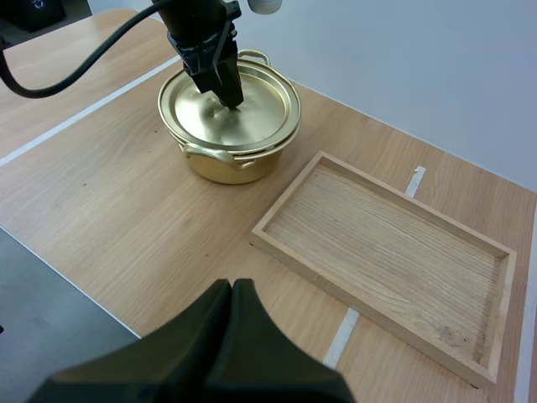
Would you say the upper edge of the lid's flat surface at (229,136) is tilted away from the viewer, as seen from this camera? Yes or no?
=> Yes.
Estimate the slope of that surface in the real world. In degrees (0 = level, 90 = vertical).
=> 2°.
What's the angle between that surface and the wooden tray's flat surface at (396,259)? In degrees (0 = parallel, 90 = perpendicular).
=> 1°.
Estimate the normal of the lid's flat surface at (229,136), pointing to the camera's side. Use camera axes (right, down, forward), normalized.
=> [0.10, -0.58, -0.81]
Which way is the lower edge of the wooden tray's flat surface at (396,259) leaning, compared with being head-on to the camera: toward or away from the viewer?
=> Toward the viewer.
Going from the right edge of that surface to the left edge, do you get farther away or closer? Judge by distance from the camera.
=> Closer.
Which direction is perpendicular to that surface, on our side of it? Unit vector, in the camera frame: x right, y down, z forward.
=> [0.09, -0.59, -0.80]
